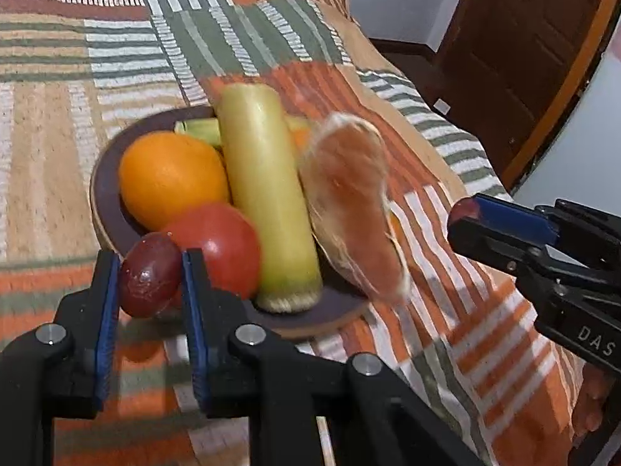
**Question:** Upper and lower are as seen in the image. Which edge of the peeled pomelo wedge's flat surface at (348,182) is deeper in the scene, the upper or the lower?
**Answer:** lower

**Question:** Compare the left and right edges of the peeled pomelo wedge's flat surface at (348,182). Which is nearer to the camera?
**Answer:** right

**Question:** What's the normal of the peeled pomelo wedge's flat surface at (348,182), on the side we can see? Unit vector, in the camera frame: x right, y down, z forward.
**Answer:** [-0.41, 0.57, -0.71]

